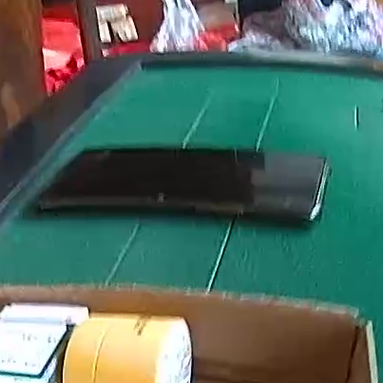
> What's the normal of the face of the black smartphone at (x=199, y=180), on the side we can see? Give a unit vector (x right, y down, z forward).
[-0.12, -0.86, -0.50]
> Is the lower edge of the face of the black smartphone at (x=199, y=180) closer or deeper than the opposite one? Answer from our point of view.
closer
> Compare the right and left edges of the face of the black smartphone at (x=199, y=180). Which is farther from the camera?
left
